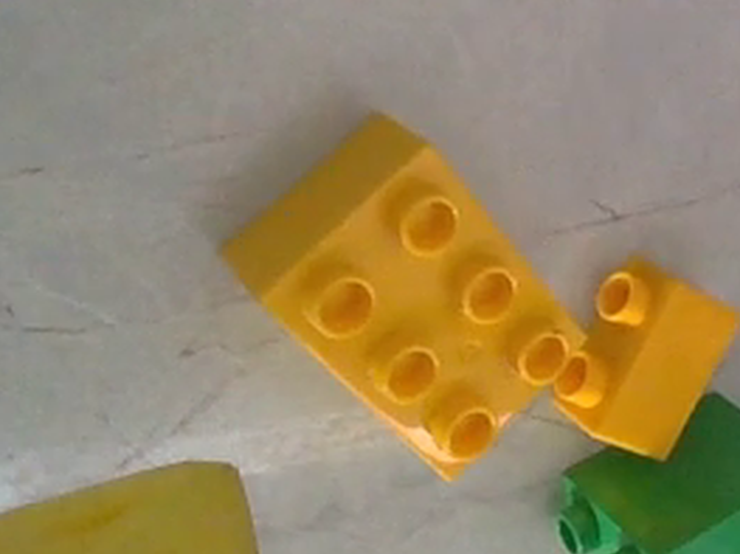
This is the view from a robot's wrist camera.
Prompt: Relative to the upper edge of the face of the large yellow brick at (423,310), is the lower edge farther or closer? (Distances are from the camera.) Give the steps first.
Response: Normal (right, down, forward): (0.39, 0.32, -0.86)
Result: farther

